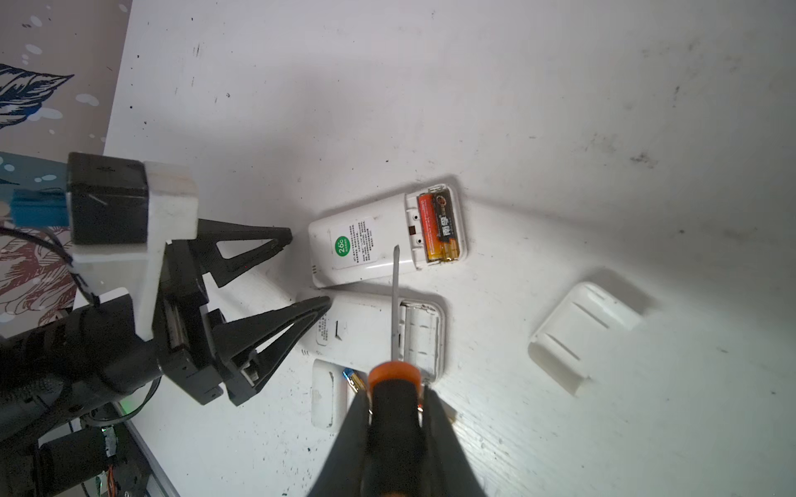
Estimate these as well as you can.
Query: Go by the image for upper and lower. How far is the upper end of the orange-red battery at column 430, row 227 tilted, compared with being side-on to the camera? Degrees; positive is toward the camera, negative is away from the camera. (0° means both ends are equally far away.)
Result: -9
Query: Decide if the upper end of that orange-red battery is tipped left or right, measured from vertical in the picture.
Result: Left
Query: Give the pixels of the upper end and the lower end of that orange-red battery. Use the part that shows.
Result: column 424, row 194 and column 435, row 260
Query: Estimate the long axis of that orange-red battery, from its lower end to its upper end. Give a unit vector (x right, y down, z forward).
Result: [-0.16, -0.98, 0.10]
